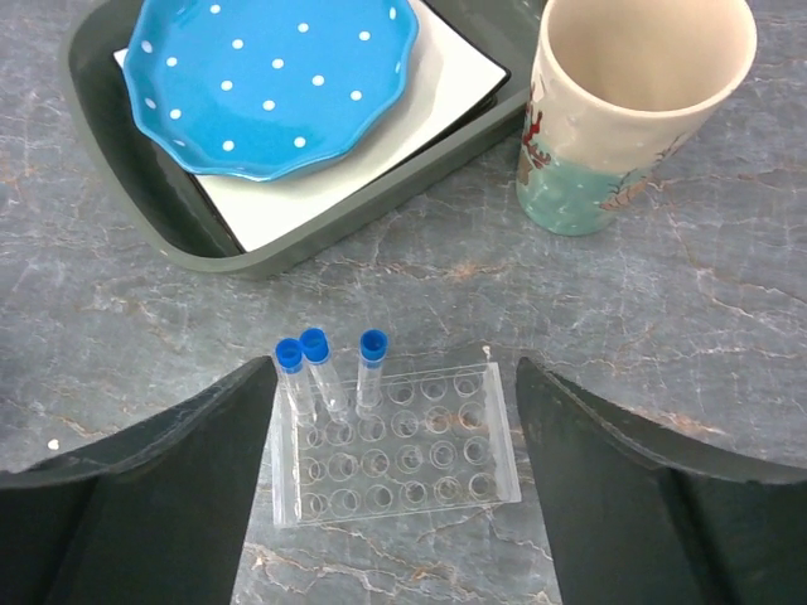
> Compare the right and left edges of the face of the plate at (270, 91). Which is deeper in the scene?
the left edge
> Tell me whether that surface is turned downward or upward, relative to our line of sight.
upward
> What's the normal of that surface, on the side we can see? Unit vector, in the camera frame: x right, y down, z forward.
(-0.09, -0.24, -0.97)
